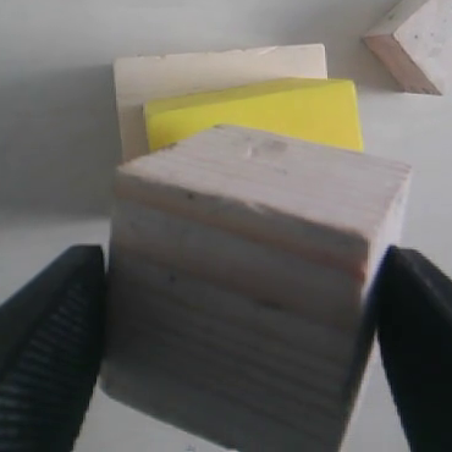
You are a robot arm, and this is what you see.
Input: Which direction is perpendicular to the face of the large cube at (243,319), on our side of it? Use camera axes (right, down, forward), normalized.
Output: (-0.37, 0.32, -0.87)
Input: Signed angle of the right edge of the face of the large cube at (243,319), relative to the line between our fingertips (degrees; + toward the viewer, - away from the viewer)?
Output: 20
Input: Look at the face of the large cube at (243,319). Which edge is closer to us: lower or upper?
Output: the upper edge
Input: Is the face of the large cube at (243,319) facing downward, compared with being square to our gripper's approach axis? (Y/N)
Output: N
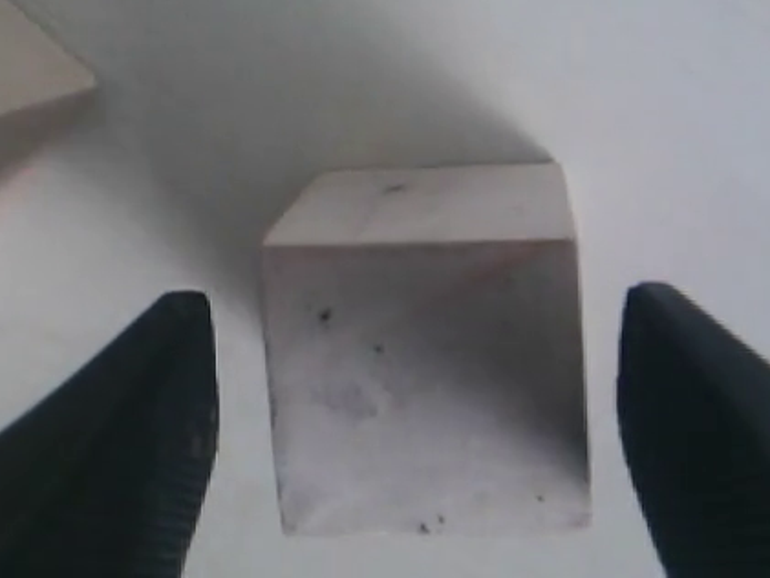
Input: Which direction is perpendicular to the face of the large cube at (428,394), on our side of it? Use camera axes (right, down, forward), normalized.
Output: (-0.14, 0.33, -0.93)
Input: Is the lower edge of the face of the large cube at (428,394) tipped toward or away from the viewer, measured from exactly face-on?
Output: away from the viewer
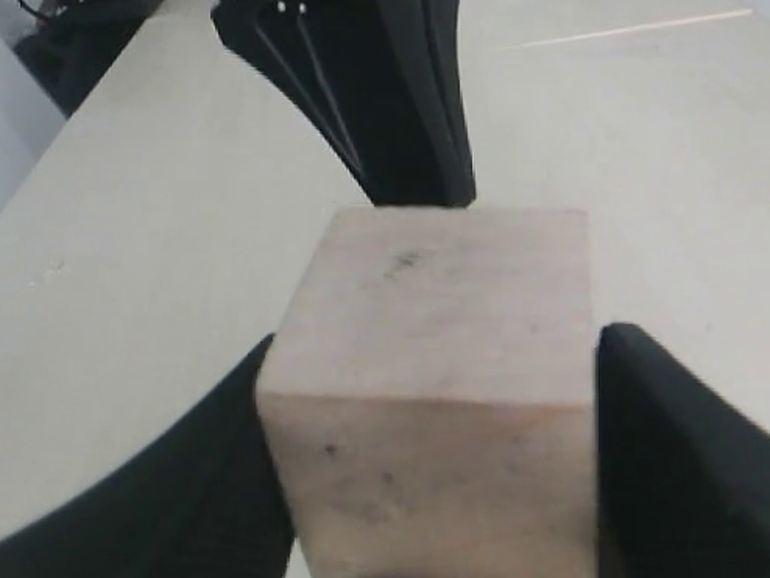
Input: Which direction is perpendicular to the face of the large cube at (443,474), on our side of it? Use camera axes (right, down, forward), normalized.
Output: (-0.20, 0.58, -0.79)
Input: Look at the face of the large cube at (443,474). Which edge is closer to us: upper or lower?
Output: the upper edge
